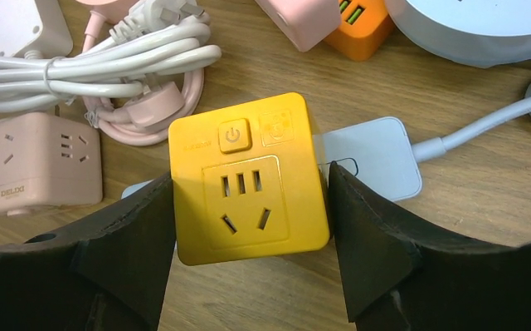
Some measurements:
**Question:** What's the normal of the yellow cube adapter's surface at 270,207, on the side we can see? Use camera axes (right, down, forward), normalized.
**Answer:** x=-0.22, y=-0.10, z=-0.97

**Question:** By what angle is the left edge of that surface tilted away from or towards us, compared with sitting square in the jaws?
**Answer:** away by 12°

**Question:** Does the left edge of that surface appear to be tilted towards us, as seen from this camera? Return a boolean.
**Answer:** false

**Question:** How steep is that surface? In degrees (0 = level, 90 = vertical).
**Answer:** 3°

